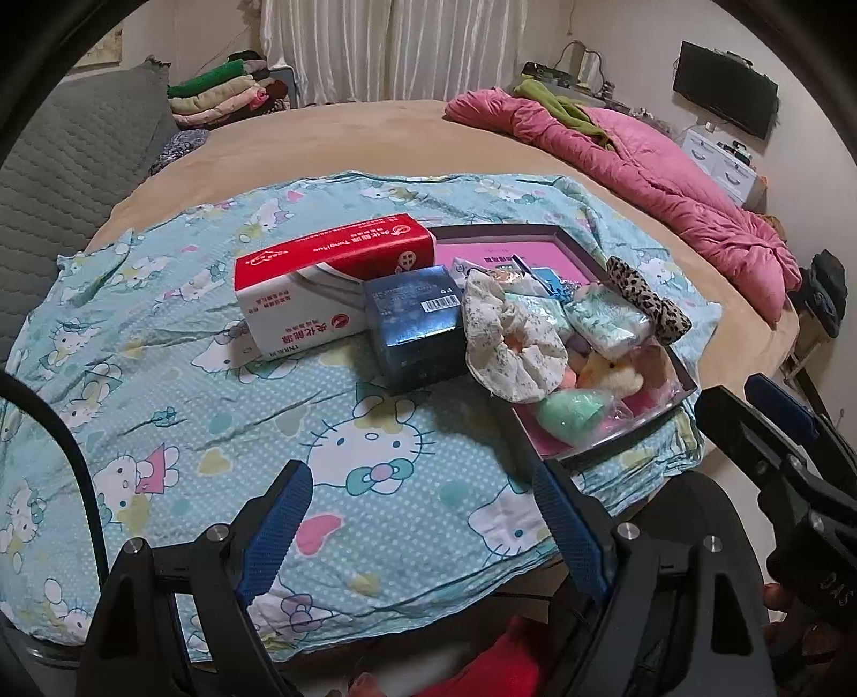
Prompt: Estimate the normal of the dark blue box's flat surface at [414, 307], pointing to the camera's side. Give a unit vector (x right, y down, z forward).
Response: (0.07, -0.60, -0.80)

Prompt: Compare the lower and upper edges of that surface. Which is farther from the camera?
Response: upper

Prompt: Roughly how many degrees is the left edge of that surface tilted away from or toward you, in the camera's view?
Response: 3° toward

